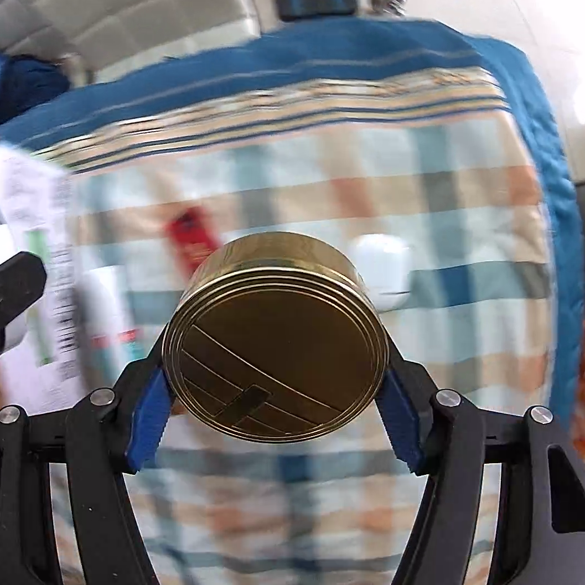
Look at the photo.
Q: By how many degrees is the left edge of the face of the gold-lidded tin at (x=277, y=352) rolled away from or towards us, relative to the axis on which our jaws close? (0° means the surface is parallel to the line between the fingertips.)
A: 0°
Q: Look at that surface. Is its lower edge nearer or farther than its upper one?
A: farther
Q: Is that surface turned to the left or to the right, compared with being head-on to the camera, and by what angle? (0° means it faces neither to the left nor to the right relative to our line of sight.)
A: 0°
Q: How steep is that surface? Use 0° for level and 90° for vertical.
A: 17°
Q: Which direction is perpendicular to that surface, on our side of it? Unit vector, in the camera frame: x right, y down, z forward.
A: (0.05, 0.34, -0.94)
